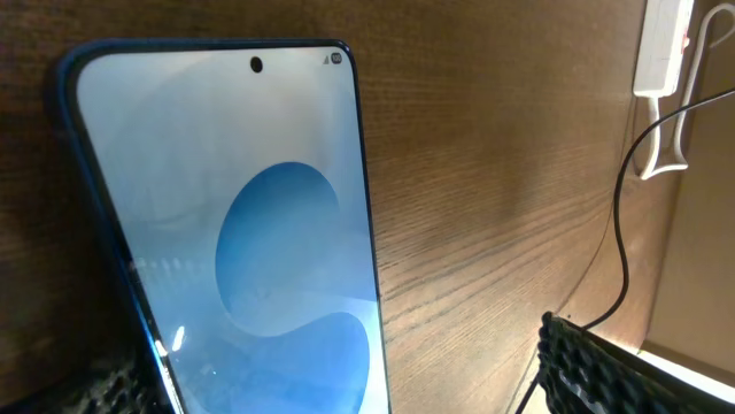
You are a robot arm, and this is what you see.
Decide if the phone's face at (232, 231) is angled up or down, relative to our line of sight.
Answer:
Down
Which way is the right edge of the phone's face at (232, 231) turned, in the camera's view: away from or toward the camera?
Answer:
Away
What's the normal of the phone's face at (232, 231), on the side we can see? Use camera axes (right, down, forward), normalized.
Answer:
x=0.69, y=0.15, z=-0.70
